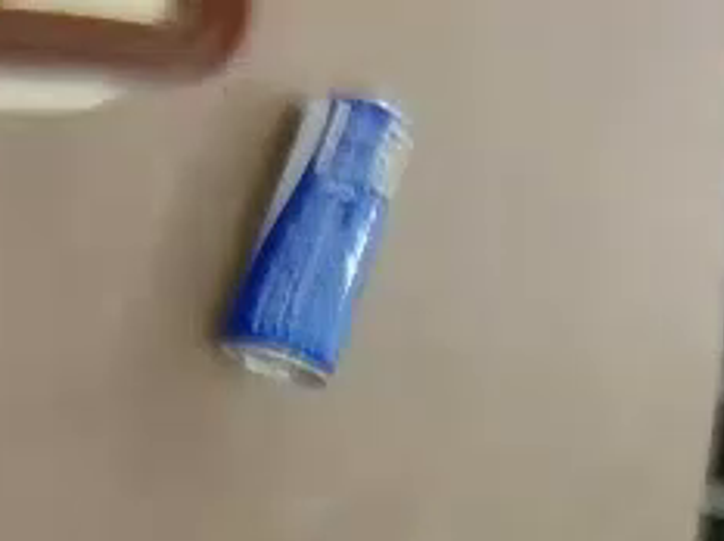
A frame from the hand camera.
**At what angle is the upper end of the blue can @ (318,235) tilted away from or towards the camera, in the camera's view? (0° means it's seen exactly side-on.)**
18 degrees away from the camera

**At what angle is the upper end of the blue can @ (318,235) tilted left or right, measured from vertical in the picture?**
19 degrees right

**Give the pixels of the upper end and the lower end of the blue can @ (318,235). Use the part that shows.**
(365,95) and (271,376)

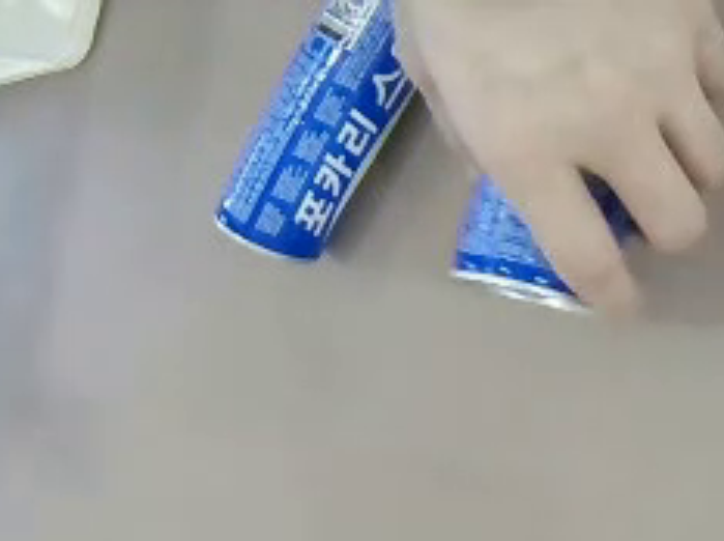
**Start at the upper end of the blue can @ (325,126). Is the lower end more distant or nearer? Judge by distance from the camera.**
more distant

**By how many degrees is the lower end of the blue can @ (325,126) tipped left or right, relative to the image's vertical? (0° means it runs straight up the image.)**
28 degrees left

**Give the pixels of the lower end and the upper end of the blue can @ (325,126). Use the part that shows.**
(262,250) and (394,5)

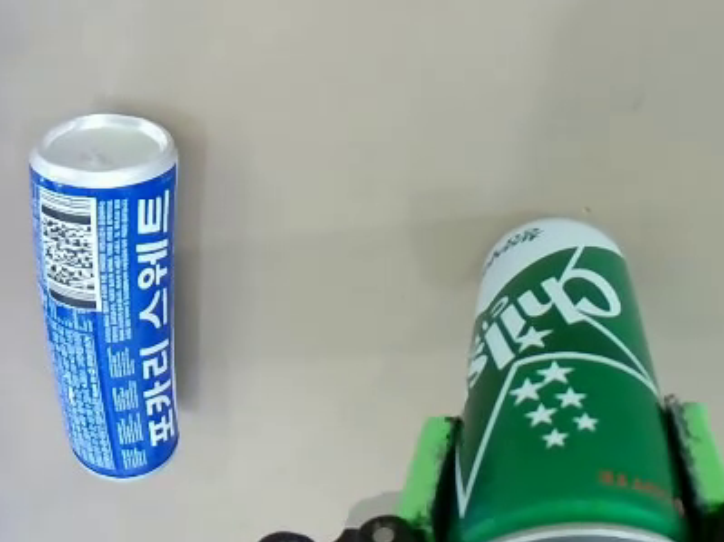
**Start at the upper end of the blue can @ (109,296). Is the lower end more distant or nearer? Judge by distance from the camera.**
more distant

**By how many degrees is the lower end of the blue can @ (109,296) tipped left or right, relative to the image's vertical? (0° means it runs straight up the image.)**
4 degrees right

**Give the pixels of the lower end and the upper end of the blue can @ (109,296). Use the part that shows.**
(133,477) and (107,114)

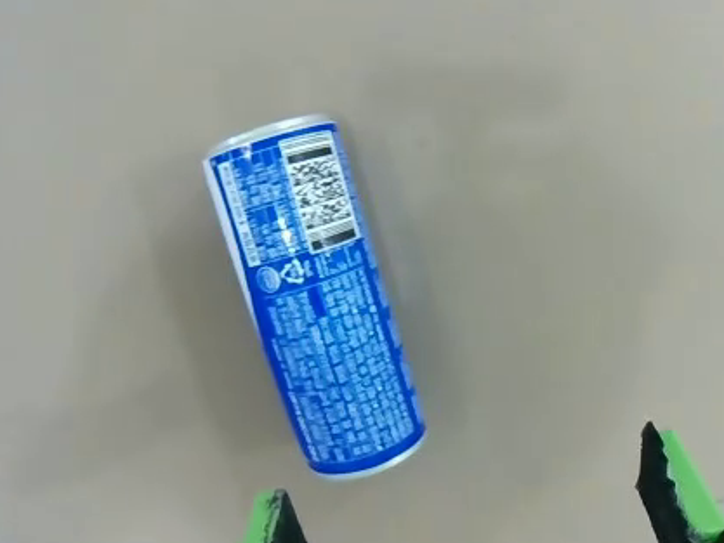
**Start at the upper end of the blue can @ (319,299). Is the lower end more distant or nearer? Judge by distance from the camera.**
more distant

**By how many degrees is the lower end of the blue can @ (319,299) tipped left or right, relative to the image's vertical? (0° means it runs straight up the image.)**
17 degrees right

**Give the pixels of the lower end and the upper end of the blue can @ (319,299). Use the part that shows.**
(375,472) and (269,124)

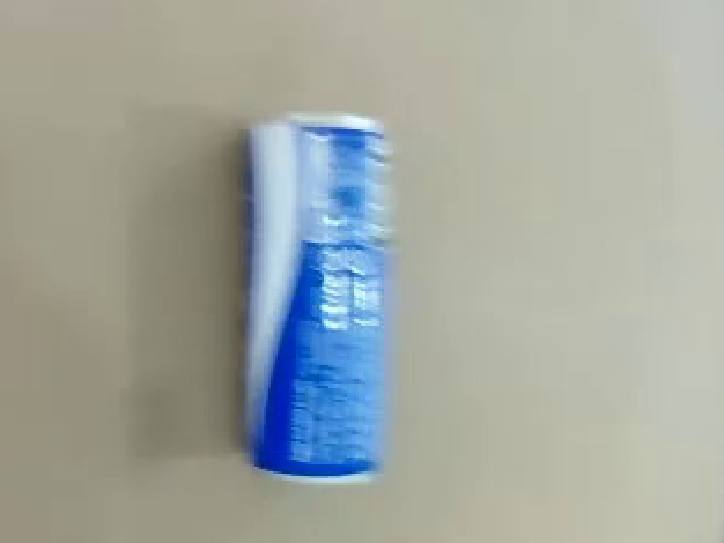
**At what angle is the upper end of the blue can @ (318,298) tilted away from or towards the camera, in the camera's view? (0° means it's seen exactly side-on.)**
6 degrees towards the camera

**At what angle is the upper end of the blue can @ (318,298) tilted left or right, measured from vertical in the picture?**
2 degrees right

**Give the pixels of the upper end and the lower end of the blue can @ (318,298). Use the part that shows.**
(322,116) and (307,479)

